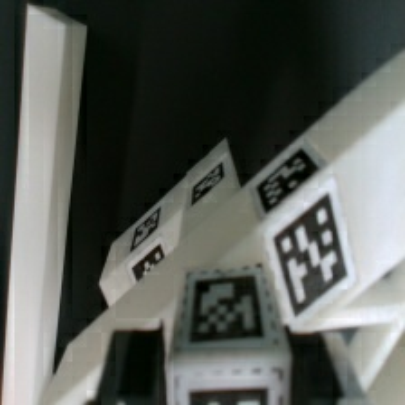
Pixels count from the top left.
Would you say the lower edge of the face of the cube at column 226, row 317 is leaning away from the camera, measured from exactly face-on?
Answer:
No
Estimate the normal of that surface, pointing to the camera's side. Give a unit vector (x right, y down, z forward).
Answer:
x=-0.02, y=-0.94, z=-0.34
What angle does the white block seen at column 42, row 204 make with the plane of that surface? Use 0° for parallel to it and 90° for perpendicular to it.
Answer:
72°
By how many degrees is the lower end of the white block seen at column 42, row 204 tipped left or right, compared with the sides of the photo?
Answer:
Left by 5°
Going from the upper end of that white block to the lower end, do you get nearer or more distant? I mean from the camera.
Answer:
More distant
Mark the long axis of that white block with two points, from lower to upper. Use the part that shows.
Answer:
column 26, row 404 and column 58, row 13
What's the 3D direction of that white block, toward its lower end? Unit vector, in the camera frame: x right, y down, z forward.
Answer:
x=-0.28, y=0.92, z=0.27
